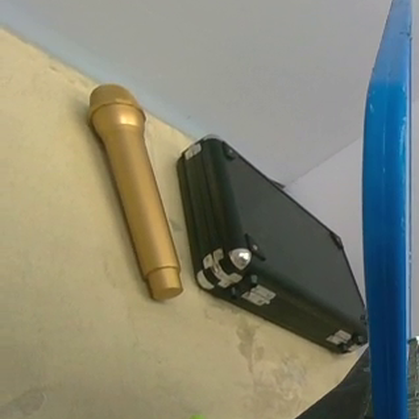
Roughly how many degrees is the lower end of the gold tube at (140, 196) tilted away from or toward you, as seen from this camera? toward by 34°
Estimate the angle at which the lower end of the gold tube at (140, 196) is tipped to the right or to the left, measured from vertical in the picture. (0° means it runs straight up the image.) right by 16°
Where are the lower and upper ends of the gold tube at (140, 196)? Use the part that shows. (168, 298) and (109, 84)
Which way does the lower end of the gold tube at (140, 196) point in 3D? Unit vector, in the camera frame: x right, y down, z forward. [0.23, 0.83, -0.51]
